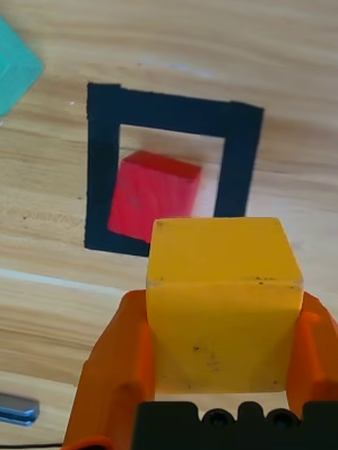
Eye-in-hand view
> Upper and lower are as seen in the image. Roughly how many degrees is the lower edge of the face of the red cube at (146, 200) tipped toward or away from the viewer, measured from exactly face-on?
Away from the viewer by 11°
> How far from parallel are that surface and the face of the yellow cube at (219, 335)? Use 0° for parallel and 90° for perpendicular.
17°
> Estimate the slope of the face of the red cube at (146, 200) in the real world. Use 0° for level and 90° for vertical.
5°
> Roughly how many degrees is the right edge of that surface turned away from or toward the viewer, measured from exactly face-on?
Toward the viewer by 17°
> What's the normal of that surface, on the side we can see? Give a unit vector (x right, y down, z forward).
x=-0.24, y=0.23, z=-0.94
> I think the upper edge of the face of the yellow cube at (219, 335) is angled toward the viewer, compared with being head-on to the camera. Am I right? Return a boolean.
True
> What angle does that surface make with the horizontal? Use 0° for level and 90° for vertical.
12°
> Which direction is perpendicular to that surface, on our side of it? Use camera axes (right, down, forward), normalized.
x=-0.03, y=0.44, z=-0.90
